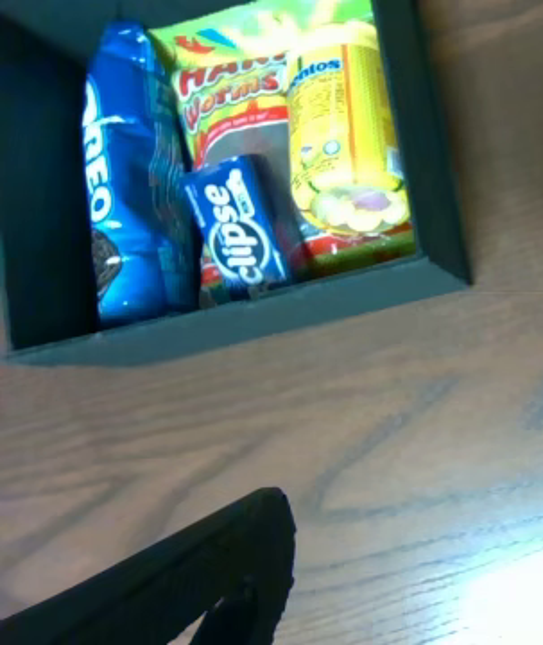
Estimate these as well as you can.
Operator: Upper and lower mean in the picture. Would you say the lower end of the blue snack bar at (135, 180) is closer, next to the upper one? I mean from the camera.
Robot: yes
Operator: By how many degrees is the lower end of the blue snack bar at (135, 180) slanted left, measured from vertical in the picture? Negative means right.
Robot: -4
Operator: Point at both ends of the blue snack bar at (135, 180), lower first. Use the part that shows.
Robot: (145, 324) and (123, 21)
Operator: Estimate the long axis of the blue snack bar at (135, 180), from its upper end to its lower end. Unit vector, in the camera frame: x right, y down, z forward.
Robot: x=0.10, y=0.97, z=-0.23
